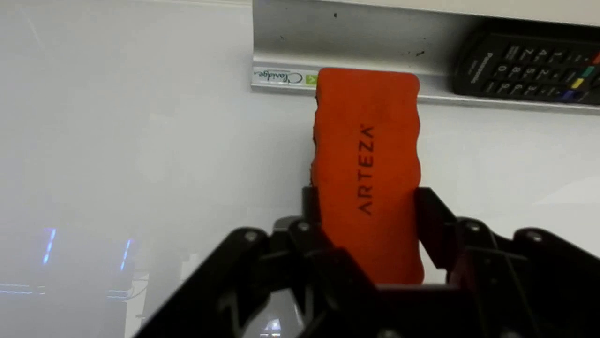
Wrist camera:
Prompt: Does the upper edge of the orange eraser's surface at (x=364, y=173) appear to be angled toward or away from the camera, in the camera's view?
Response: Away

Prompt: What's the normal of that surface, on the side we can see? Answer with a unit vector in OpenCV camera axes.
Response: x=0.05, y=-0.24, z=-0.97

